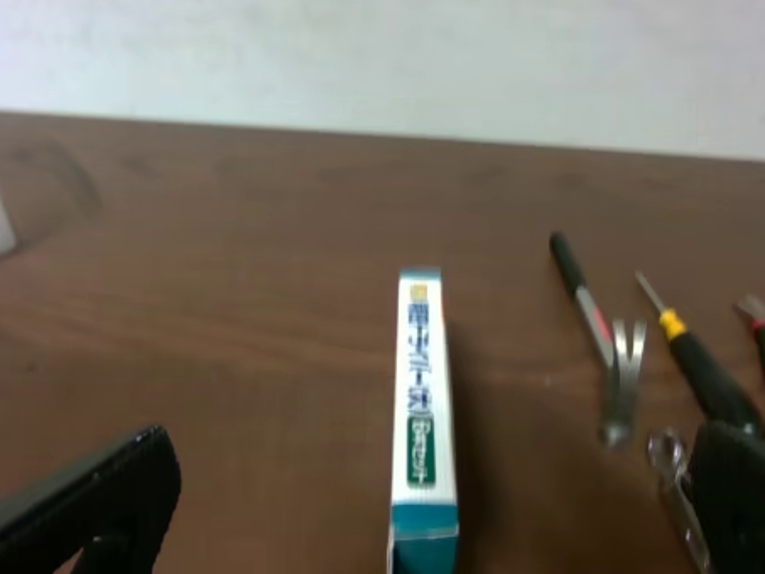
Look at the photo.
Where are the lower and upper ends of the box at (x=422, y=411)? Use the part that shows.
(x=422, y=573) and (x=422, y=269)
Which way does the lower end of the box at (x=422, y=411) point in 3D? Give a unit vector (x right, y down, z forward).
x=-0.06, y=0.58, z=-0.82
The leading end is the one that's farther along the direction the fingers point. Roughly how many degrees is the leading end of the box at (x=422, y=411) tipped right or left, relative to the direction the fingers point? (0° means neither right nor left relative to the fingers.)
0 deg
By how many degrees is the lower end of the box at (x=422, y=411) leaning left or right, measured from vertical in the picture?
0 deg
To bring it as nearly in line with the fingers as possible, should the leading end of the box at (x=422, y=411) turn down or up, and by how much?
turn it 9 deg down
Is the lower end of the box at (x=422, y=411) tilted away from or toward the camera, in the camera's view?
toward
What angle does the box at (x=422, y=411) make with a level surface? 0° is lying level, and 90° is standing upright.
3 deg
